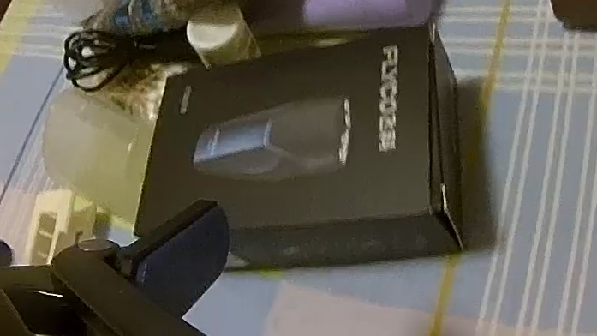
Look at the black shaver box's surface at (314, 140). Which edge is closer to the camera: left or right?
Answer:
The right edge
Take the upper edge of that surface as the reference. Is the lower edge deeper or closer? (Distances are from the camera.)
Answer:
Closer
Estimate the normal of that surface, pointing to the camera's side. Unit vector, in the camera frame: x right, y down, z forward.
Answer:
[-0.45, -0.40, -0.80]
